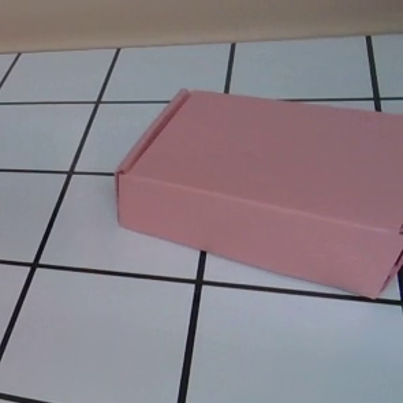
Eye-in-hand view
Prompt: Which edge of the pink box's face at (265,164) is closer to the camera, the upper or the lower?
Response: Lower.

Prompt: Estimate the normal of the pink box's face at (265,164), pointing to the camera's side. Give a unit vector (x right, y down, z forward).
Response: [0.06, -0.78, -0.62]

